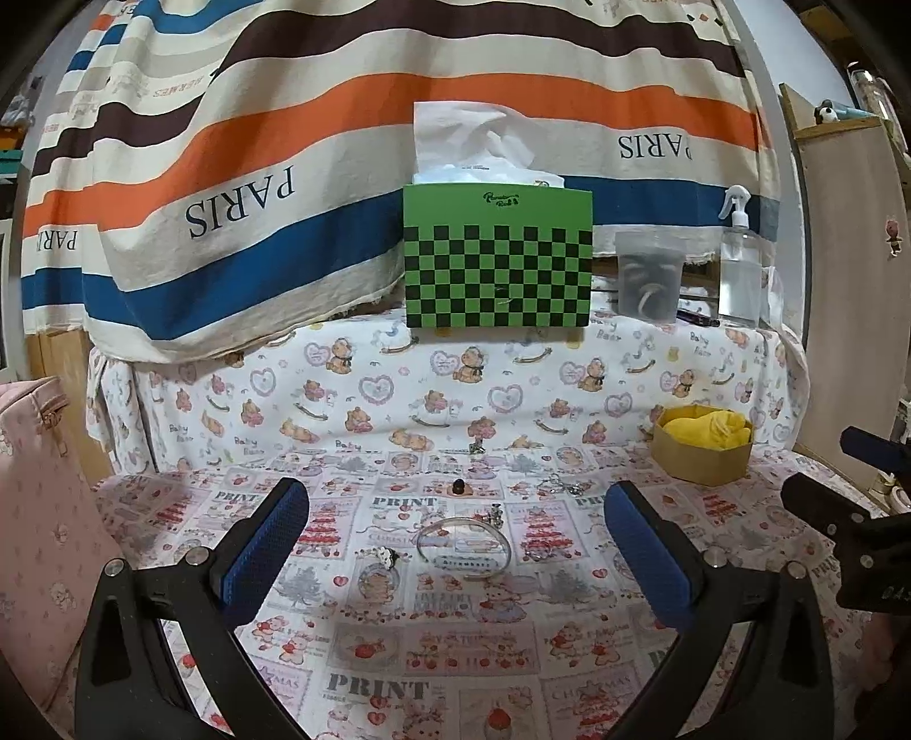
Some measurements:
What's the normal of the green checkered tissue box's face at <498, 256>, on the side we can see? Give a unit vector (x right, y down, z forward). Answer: (0.03, 0.33, -0.95)
